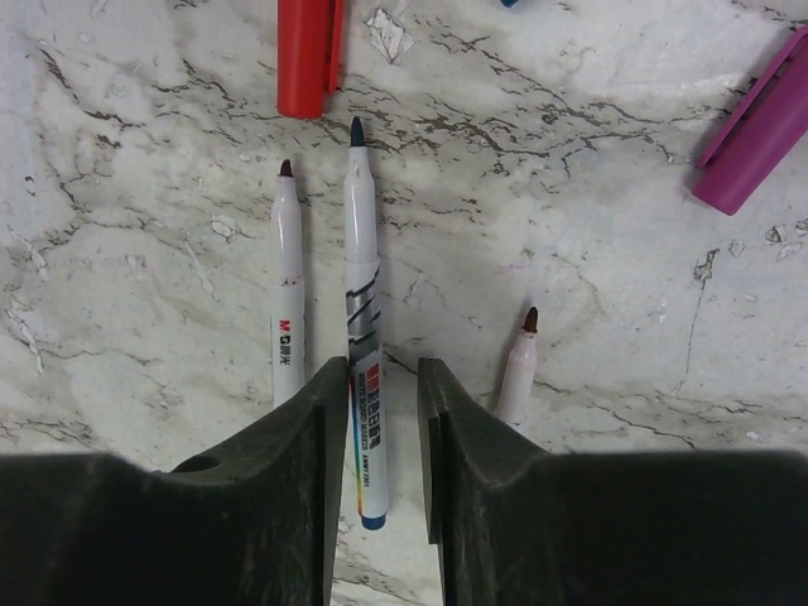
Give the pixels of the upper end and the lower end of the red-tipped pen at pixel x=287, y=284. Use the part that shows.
x=287, y=159 and x=288, y=406

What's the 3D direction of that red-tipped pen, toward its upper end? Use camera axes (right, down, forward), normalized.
[0.07, -0.94, -0.33]

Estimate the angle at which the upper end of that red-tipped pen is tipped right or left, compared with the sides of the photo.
0°

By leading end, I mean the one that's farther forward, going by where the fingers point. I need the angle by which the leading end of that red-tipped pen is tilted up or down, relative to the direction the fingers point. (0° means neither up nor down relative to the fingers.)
59° up

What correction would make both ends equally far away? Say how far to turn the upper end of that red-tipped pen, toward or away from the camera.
turn it 19° away from the camera

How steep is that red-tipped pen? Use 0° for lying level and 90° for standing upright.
6°

